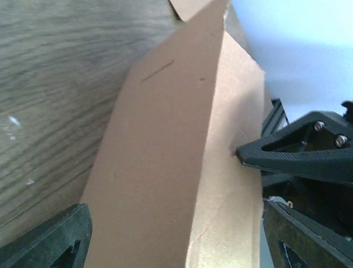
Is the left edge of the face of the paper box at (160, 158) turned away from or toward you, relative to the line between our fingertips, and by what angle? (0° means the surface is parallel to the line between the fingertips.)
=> 44° away from me
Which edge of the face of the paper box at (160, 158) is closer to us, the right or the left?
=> The right edge
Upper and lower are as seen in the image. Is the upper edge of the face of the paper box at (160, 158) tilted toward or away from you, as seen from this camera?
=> Away from me
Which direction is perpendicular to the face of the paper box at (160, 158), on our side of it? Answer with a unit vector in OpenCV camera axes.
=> (-0.71, -0.43, -0.57)
